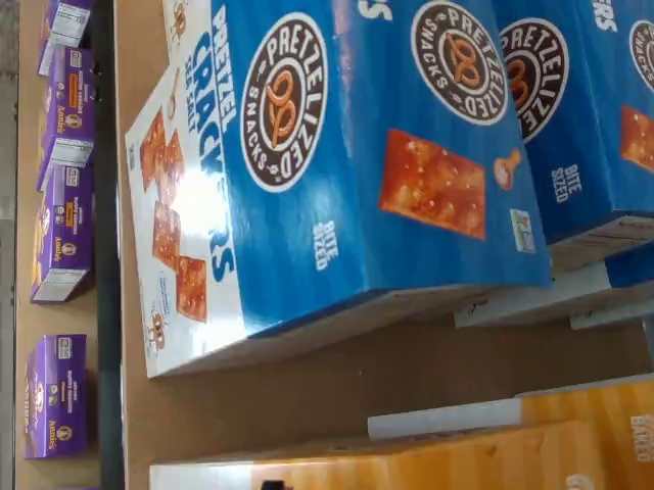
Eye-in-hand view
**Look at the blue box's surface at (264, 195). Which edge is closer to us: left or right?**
Right

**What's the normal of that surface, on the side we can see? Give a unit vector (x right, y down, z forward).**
x=-0.83, y=-0.04, z=-0.55

